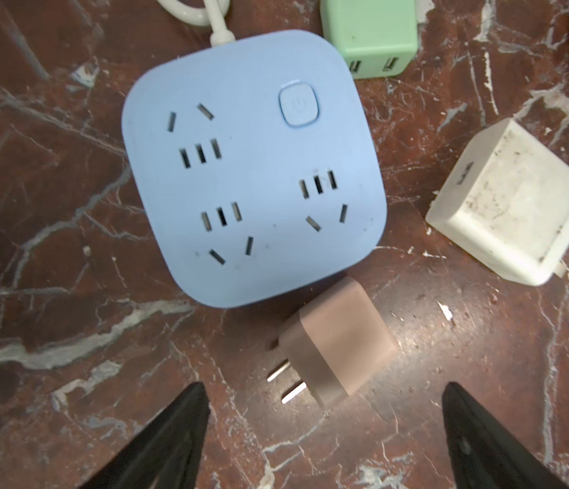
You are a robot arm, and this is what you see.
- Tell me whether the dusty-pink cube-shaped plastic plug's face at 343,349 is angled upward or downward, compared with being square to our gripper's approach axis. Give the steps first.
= Normal (right, down, forward): x=-0.04, y=0.05, z=-1.00
Fingers: x=0.13, y=-0.45, z=0.88
Result: Up
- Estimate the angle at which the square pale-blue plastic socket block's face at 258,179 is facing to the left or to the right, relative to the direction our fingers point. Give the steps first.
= Normal (right, down, forward): x=-0.05, y=0.06, z=-1.00
Fingers: x=0.13, y=-0.45, z=0.88
Result: Right by 6 degrees
